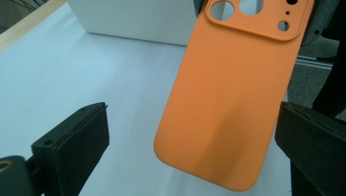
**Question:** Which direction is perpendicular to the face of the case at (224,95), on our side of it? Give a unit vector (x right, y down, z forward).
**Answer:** x=-0.13, y=-0.09, z=-0.99

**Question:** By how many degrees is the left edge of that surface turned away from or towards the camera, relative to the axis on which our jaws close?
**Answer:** 7° away from the camera

